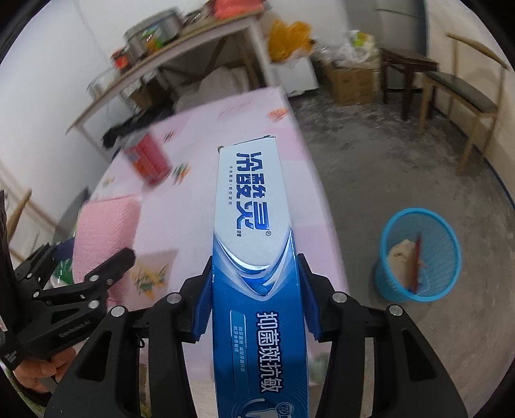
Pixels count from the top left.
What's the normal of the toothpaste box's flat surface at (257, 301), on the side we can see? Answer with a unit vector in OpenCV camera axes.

[-0.16, -0.57, -0.81]

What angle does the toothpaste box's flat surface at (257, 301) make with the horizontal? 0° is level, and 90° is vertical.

8°

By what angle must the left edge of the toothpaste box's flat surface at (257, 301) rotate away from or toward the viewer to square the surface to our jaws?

turn it 10° toward the viewer

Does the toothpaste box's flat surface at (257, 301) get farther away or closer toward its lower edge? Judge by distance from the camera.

closer

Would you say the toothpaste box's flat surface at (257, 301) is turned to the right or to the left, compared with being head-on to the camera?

to the left

